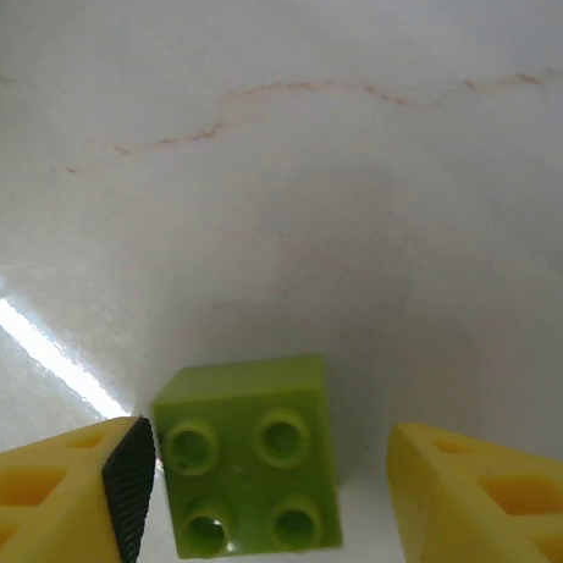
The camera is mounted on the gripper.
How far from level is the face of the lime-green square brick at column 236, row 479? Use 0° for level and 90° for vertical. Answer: 2°
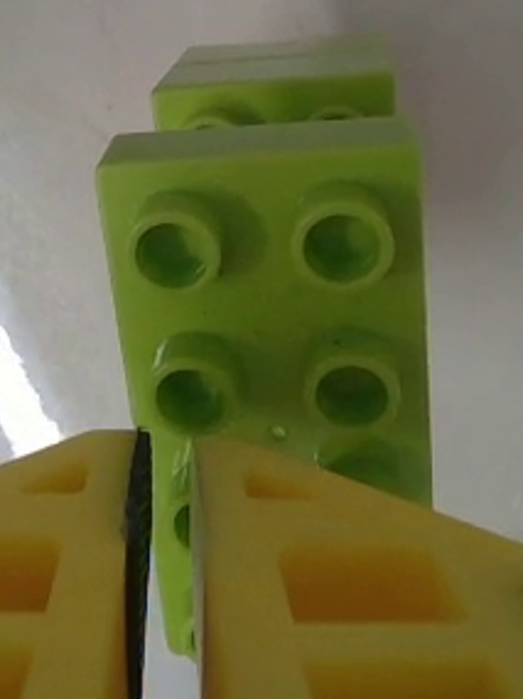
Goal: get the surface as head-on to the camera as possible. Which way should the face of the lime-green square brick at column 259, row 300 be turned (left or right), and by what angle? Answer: turn it right by 1°
